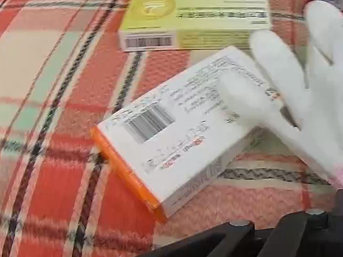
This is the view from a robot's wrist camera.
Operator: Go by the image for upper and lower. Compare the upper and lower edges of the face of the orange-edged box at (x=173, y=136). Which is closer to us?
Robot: lower
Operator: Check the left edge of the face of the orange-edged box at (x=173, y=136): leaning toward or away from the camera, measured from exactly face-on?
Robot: away
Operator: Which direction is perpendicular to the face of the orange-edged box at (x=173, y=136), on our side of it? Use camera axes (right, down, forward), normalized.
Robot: [-0.12, -0.65, -0.75]
